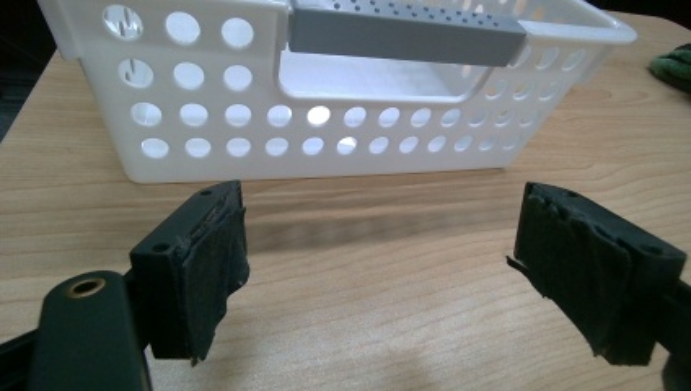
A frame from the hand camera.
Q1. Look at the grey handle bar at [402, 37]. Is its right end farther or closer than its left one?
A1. farther

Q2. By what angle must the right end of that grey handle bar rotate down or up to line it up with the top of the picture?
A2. turn it 2 degrees up

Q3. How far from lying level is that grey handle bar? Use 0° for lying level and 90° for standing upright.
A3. 4 degrees

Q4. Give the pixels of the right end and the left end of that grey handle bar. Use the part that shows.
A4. [524, 42] and [288, 33]

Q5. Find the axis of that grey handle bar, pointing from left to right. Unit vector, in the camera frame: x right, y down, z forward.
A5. x=0.97, y=-0.07, z=0.23

